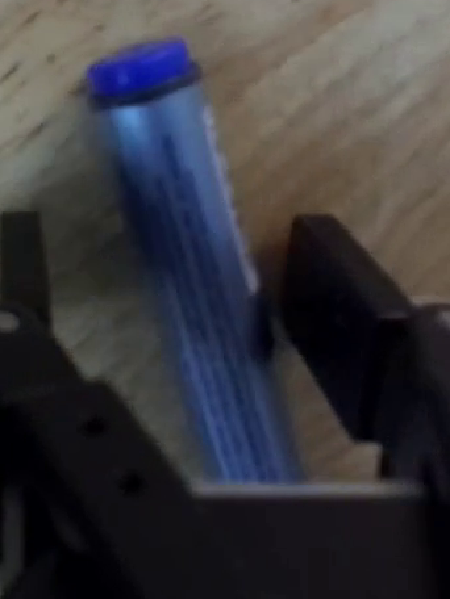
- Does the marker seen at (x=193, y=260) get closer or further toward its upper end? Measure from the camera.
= closer
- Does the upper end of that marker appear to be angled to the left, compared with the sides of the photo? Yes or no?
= yes
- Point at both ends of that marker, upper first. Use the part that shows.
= (x=134, y=45) and (x=255, y=490)
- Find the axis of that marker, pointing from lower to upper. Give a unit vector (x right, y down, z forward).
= x=-0.23, y=-0.91, z=-0.34
